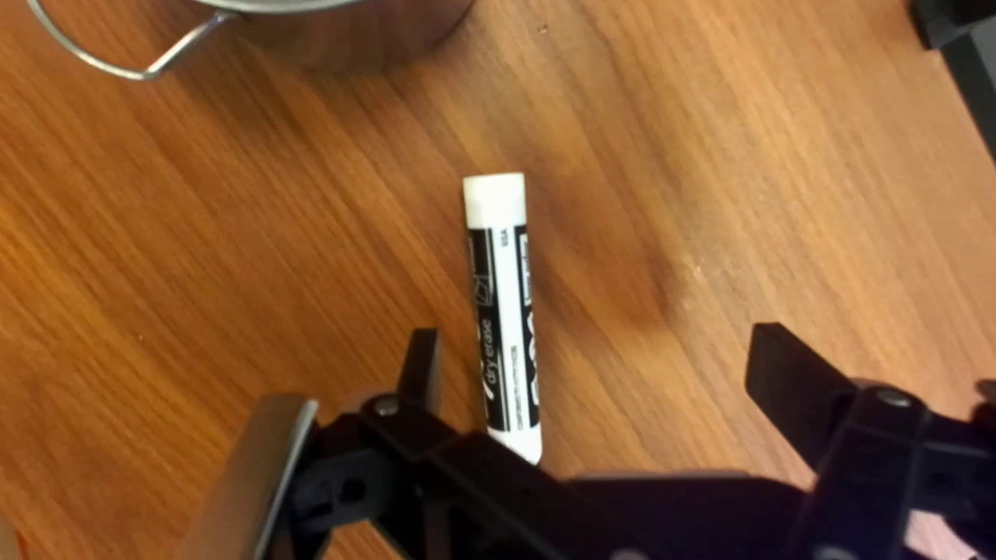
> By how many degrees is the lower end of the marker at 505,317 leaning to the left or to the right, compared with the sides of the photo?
To the right by 5°.
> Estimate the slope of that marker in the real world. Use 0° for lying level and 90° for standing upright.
0°.
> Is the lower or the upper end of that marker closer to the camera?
The upper end.
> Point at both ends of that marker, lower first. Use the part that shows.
518,465 and 492,174
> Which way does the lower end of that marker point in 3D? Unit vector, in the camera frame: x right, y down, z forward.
(0.09, 0.98, 0.16)
